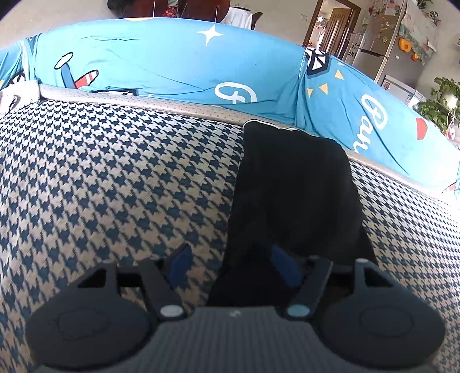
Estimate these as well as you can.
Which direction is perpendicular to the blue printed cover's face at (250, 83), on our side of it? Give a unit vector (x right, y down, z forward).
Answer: (-0.03, 0.39, -0.92)
